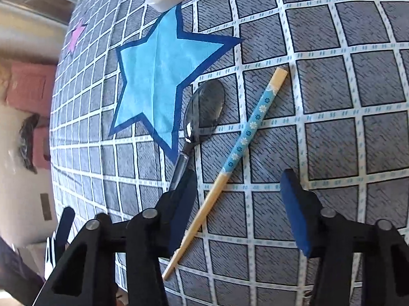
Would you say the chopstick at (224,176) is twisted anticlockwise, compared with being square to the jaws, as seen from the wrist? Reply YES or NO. NO
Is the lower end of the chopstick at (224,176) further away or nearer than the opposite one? Further away.
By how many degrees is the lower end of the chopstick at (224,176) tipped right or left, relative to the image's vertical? 30 degrees left.
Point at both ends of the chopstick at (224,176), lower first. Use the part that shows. (163,279) and (282,68)
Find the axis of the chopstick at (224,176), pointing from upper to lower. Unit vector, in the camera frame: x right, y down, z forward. x=-0.43, y=0.84, z=0.34
